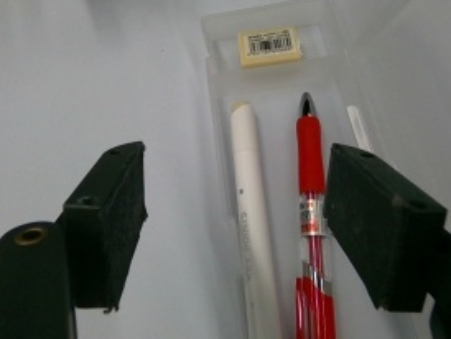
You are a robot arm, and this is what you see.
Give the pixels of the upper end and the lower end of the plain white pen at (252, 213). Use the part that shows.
(242, 102) and (263, 338)
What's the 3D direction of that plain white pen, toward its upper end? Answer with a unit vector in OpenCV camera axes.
(-0.06, -0.96, 0.27)
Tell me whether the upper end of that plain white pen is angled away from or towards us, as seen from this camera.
away
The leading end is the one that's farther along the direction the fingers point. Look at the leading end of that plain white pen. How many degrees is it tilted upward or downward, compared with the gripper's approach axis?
52 deg up
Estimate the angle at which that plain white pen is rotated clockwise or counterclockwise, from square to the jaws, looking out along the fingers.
3 deg CCW
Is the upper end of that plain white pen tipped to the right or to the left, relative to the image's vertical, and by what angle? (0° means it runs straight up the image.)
5 deg left
